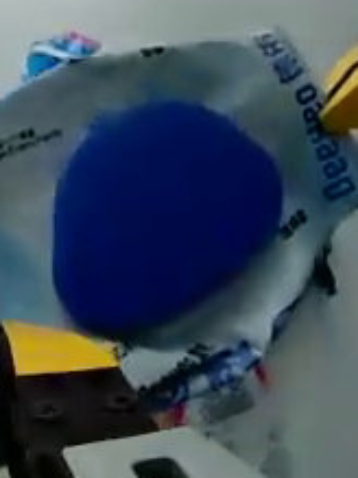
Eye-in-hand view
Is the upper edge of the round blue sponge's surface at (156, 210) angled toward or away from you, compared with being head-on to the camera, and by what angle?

6 deg away from me.

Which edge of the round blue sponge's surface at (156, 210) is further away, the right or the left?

The right edge.

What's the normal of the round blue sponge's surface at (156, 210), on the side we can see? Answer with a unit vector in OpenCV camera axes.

x=0.49, y=-0.04, z=-0.87

